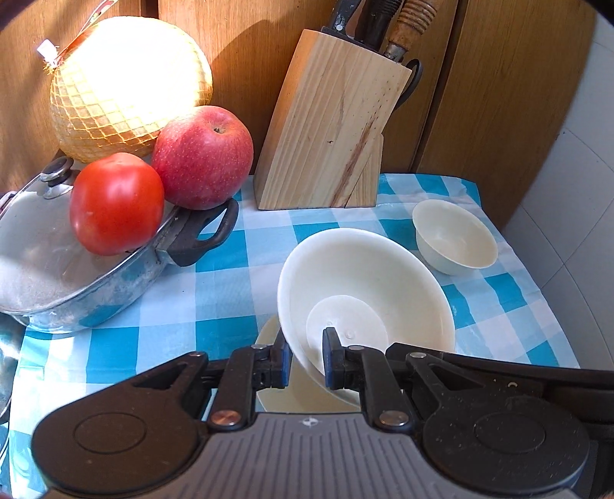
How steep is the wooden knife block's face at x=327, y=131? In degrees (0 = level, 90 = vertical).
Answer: 89°
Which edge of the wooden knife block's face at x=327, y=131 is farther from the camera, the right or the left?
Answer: right
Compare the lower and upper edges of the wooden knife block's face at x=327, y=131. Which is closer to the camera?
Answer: upper
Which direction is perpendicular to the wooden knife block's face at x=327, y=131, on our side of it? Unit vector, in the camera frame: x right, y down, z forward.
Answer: [0.20, 0.71, -0.67]
